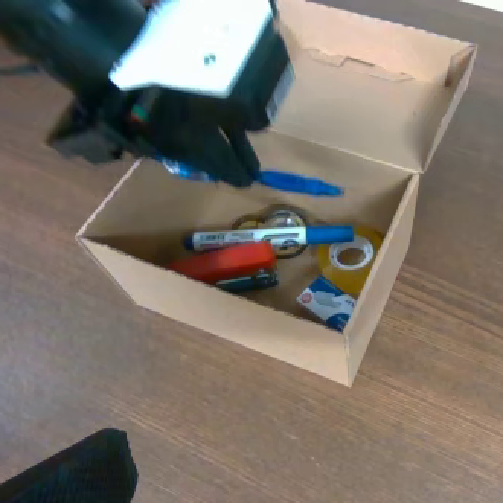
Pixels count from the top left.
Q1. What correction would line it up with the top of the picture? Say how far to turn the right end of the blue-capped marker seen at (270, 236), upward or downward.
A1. Turn it 2 degrees down

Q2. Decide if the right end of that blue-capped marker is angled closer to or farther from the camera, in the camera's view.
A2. Closer

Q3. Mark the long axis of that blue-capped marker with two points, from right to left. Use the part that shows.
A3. (353, 233) and (183, 239)

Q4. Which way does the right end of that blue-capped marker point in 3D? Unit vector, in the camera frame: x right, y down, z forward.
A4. [0.98, -0.04, -0.21]

